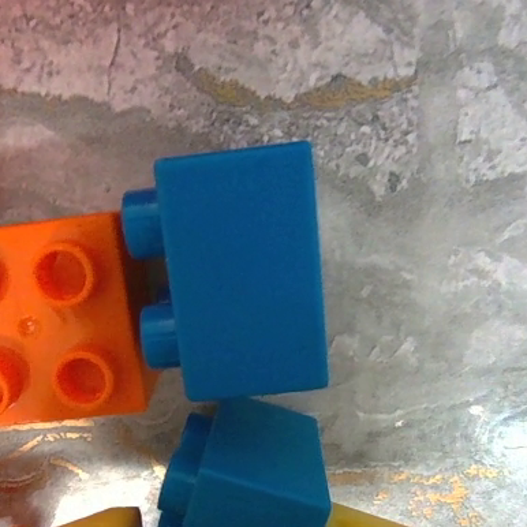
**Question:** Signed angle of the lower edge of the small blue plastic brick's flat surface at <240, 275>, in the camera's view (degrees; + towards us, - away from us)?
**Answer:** -9

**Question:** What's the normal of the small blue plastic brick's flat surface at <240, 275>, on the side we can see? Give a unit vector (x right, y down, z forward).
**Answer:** x=0.06, y=0.13, z=-0.99

